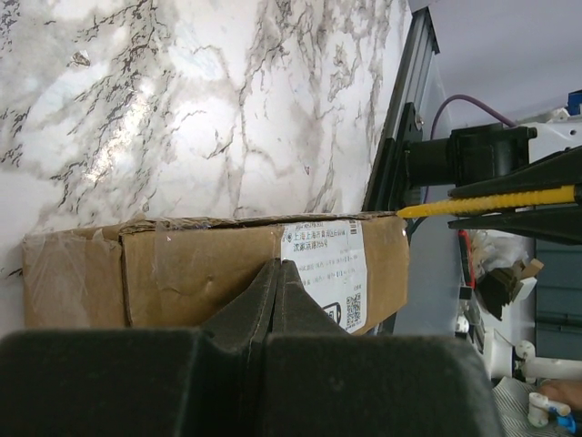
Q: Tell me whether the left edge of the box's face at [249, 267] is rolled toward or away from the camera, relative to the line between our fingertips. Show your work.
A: Normal (right, down, forward): [0.80, -0.05, -0.60]
Line between the fingertips: [1.00, 0.00, -0.01]
Result: Toward.
